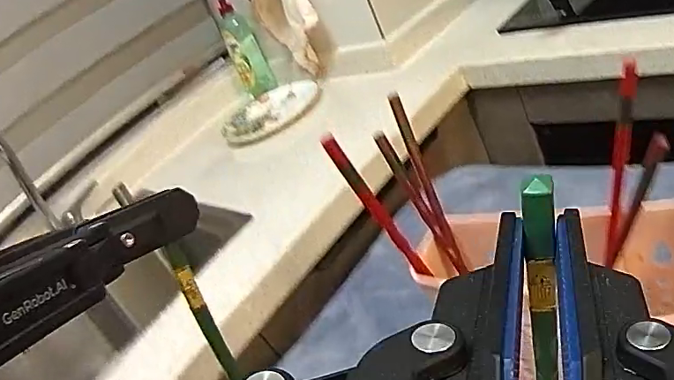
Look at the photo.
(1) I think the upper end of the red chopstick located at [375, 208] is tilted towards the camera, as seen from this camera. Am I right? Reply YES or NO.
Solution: YES
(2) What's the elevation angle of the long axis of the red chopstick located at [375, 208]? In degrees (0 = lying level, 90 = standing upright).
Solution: 81 degrees
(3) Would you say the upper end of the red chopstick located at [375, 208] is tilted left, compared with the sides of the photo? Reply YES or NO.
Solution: YES
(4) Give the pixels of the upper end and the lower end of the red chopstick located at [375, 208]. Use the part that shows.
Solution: [323, 136] and [429, 278]
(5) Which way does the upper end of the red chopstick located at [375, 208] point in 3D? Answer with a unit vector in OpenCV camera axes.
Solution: x=-0.56, y=-0.75, z=-0.36
